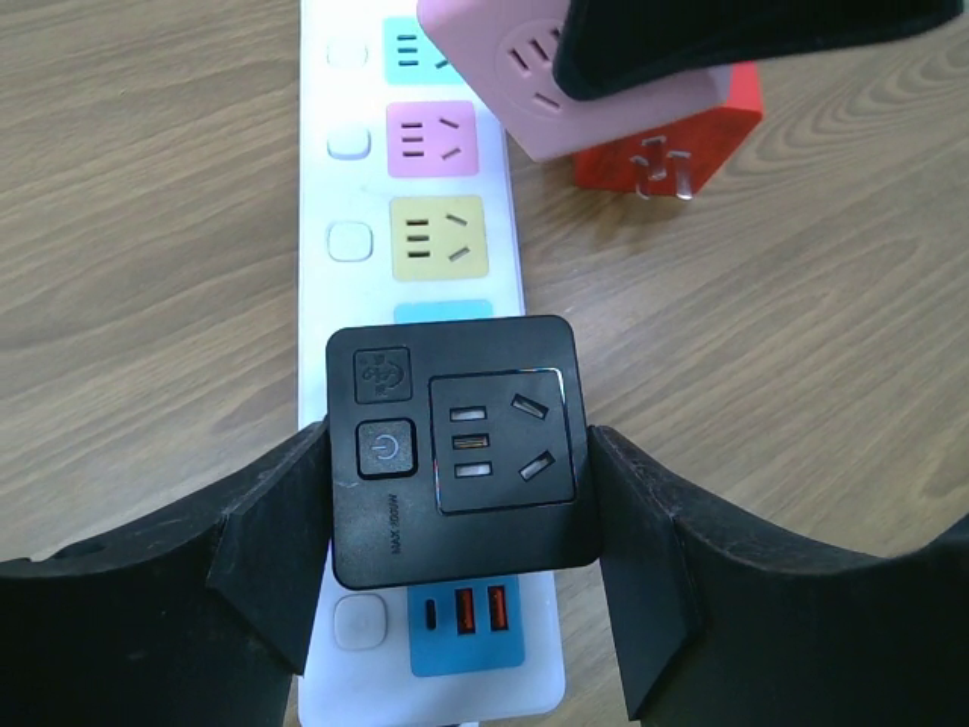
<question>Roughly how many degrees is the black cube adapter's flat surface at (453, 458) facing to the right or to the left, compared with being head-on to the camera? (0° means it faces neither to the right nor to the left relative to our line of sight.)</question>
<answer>right by 2 deg</answer>
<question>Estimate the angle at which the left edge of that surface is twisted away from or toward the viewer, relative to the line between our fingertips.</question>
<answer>toward by 5 deg</answer>
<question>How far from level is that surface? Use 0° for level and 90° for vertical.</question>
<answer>5 deg</answer>
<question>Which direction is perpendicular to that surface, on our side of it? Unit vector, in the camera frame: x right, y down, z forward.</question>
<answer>x=0.08, y=-0.26, z=-0.96</answer>
